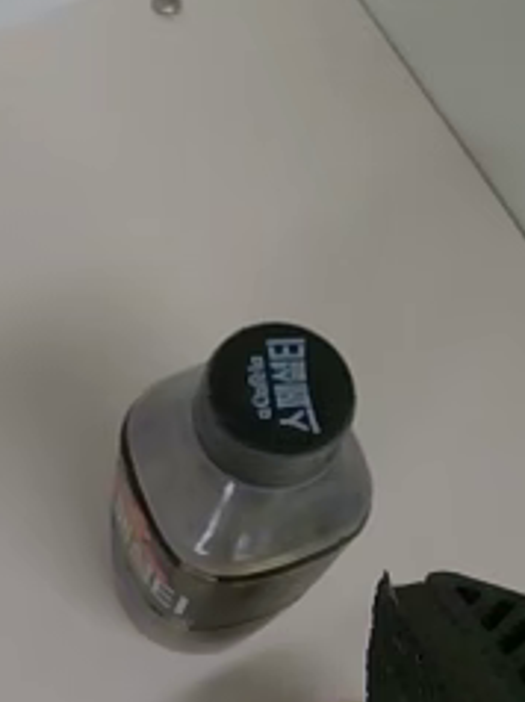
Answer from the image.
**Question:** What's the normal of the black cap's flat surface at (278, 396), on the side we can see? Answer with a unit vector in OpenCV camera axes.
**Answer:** (0.18, -0.47, -0.87)

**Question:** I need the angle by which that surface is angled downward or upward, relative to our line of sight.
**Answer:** 26° up

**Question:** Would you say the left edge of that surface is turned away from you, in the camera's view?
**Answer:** nope

